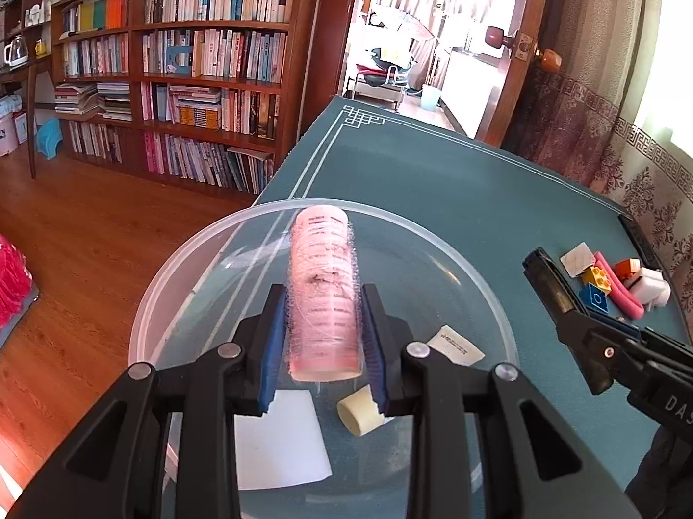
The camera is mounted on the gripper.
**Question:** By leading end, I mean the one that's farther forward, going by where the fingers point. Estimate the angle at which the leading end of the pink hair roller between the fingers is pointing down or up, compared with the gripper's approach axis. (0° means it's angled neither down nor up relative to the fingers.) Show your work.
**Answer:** Ends: upper <320, 204>; lower <327, 382>
Axis, lower to upper (right, down, forward): (-0.08, -0.90, 0.42)
Fingers: (-0.09, -0.40, 0.91)
Result: 41° up

